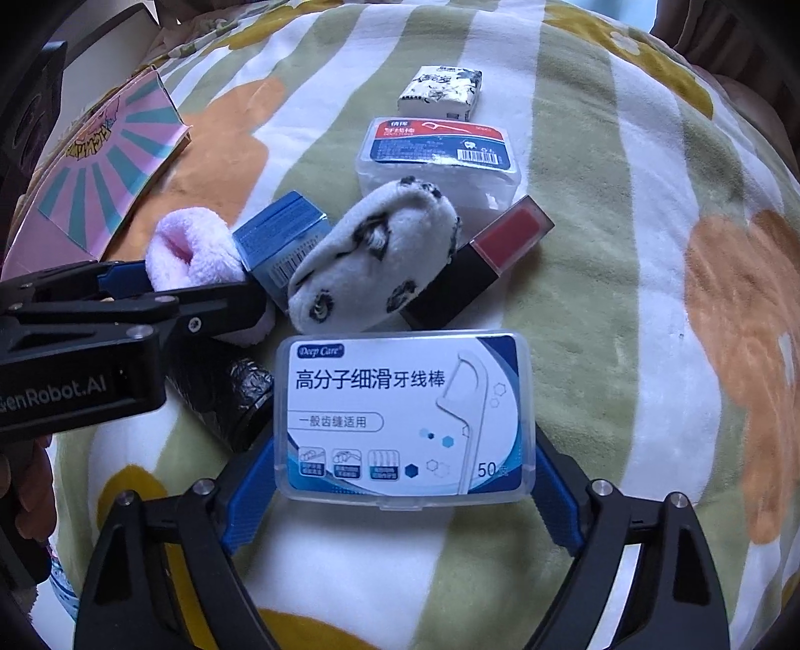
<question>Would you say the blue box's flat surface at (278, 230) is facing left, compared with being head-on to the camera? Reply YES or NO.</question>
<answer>YES</answer>
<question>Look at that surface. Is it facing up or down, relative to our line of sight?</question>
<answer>Up</answer>
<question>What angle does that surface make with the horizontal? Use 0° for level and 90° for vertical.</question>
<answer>0 deg</answer>
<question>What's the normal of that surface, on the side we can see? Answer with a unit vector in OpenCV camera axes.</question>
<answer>[-0.07, -0.36, -0.93]</answer>
